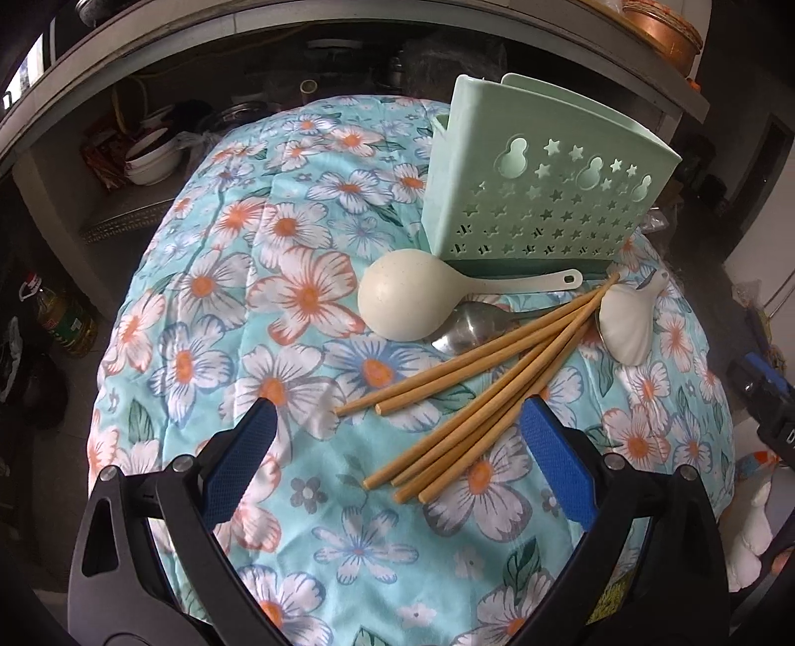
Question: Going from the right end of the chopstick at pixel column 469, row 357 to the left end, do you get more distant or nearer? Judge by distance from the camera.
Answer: nearer

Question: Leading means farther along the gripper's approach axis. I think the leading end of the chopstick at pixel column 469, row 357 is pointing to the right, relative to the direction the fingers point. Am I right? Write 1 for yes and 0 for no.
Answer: 1

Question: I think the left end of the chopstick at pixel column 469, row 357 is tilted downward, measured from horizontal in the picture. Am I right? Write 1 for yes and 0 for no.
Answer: 1

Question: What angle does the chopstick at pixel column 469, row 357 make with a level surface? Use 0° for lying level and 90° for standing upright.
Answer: 1°

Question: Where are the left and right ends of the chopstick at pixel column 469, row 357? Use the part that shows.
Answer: column 334, row 413 and column 599, row 292

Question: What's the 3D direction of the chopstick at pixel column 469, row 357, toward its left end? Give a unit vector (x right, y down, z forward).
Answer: [-0.91, 0.33, -0.27]

